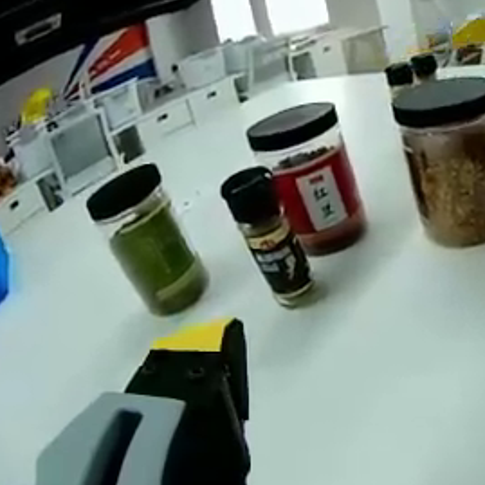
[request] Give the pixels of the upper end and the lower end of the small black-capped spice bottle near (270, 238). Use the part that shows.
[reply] (241, 171) and (304, 303)
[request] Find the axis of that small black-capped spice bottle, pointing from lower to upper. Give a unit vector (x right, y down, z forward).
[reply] x=-0.41, y=-0.81, z=-0.43
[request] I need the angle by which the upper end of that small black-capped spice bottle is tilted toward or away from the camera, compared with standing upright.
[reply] 1 degree away
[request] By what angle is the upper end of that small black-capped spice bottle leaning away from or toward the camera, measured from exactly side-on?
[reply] 28 degrees toward
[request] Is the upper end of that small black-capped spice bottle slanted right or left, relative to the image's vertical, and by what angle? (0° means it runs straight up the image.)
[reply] 25 degrees left
